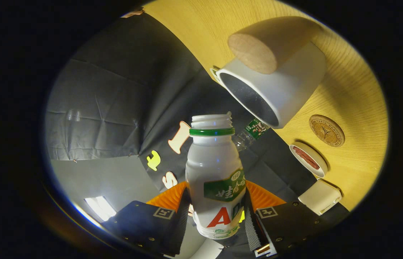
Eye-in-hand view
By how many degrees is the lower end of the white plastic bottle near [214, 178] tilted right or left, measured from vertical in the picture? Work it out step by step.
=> Ends: lower [218, 239]; upper [212, 114]
Result: 3 degrees right
